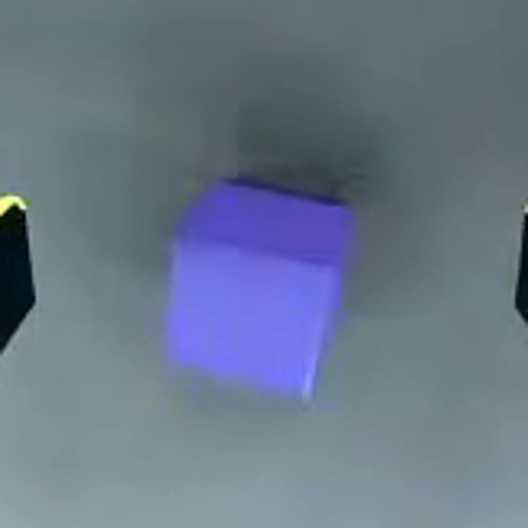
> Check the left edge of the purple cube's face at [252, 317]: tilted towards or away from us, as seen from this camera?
away from us
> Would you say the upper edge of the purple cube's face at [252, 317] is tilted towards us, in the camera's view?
yes
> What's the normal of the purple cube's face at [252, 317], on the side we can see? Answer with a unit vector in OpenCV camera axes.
[-0.27, 0.43, -0.86]
